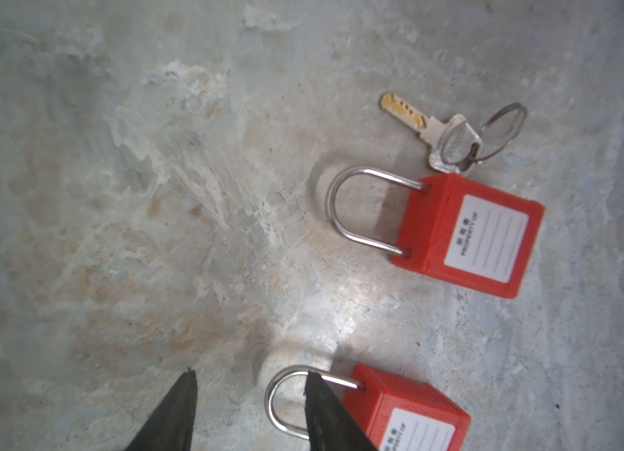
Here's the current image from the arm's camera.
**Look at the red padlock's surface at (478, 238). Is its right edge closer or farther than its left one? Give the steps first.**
Normal (right, down, forward): [0.32, 0.05, -0.95]
Result: Farther

